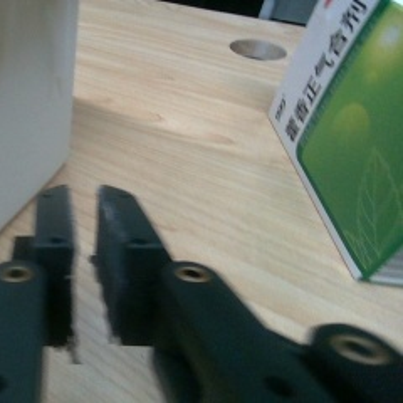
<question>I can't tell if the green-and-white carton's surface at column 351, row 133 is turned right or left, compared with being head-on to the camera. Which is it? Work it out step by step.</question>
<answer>Normal (right, down, forward): (-0.96, -0.07, -0.27)
Result: left</answer>
